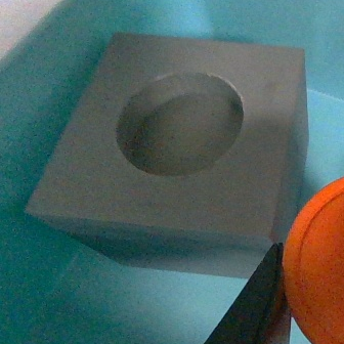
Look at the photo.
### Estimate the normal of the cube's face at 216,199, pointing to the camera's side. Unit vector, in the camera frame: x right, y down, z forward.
x=-0.28, y=-0.48, z=-0.83

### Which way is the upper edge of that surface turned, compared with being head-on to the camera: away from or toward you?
Away

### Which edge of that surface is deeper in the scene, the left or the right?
Left

